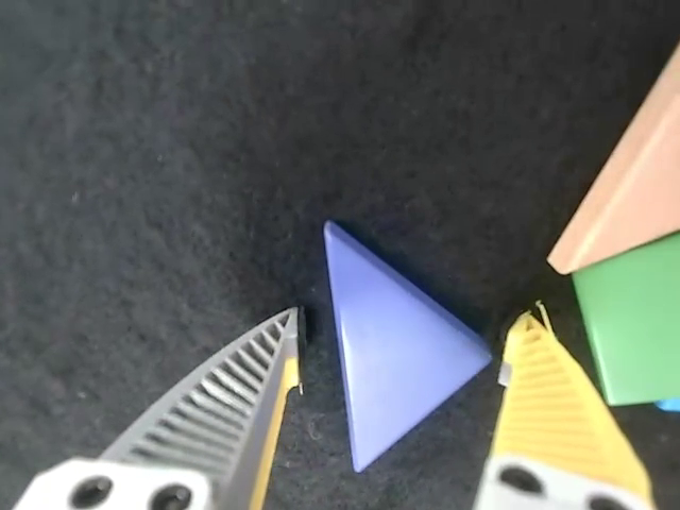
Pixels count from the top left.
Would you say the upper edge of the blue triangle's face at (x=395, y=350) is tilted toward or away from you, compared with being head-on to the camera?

toward

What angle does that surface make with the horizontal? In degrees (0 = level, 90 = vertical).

1°

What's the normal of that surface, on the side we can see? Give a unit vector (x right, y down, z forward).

[0.01, 0.38, -0.92]

